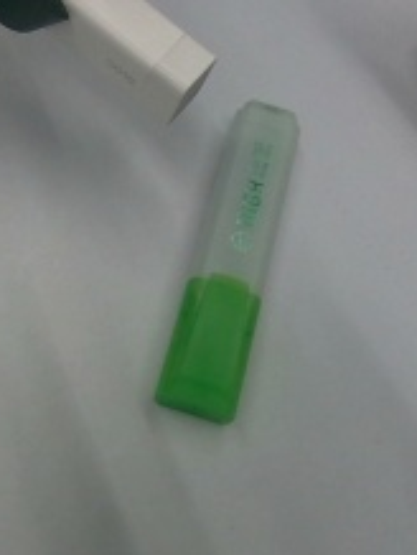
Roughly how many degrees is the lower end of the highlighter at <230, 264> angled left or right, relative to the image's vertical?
15° left
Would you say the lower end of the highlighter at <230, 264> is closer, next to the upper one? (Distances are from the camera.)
yes
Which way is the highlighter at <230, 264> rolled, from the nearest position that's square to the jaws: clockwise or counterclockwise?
clockwise
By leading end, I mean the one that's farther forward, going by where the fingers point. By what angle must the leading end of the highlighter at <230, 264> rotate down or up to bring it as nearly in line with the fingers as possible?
turn it 46° down
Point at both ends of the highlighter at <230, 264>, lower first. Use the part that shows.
<190, 415> and <272, 104>
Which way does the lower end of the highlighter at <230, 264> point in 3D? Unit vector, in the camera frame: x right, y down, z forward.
x=-0.23, y=0.84, z=-0.49
